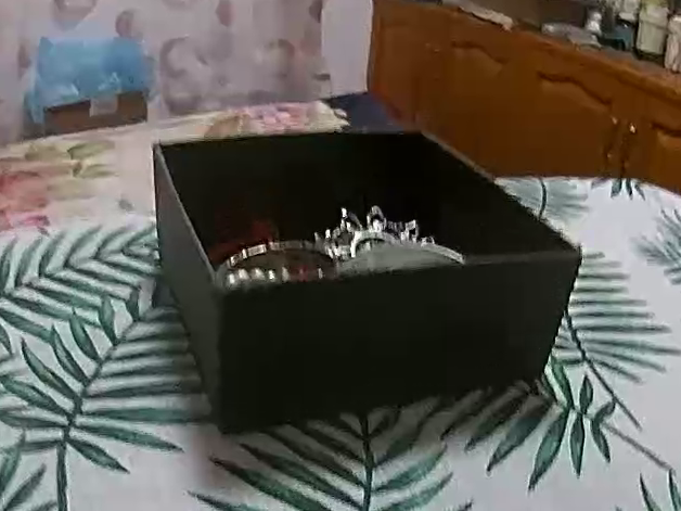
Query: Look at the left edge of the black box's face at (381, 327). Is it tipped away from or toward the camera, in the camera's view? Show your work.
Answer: Normal (right, down, forward): x=0.36, y=0.50, z=-0.79
Result: Toward the camera.
